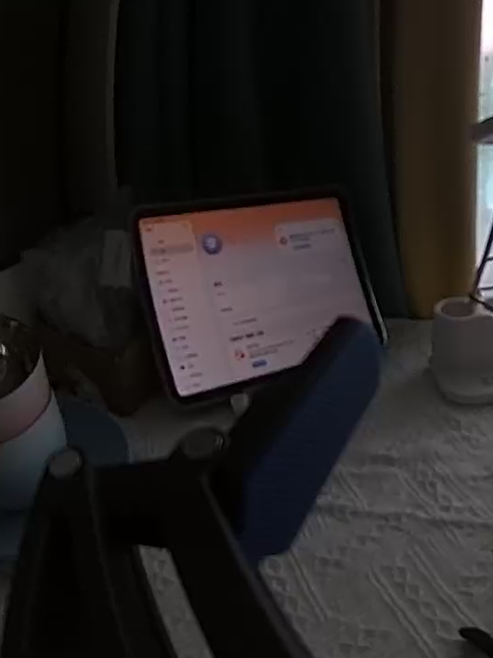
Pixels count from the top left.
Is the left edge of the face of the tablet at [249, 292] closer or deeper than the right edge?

closer

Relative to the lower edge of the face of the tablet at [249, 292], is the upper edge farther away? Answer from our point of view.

yes

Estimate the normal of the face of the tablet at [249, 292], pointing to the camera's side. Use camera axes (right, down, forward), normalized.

(0.31, -0.11, -0.95)

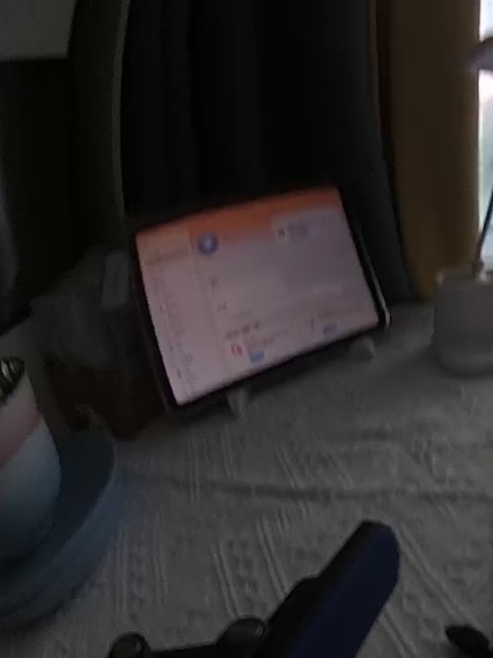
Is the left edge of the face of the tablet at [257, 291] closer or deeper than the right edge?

closer

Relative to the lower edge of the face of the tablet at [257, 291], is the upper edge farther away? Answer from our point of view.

yes

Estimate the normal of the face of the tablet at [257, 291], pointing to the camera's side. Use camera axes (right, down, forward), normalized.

(0.19, -0.23, -0.95)

